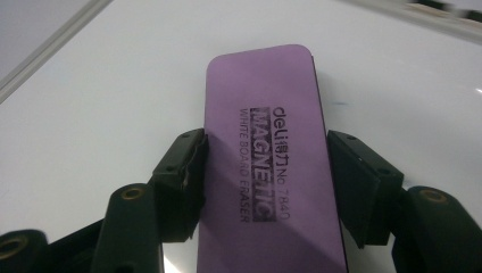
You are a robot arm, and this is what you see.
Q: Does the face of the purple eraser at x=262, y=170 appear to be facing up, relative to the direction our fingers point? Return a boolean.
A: true
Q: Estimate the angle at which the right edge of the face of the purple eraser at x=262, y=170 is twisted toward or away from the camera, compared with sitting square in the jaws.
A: toward by 10 degrees
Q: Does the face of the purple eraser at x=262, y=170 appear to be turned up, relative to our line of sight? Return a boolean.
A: true
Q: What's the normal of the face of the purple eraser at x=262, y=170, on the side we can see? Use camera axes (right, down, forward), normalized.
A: (-0.17, -0.34, -0.93)
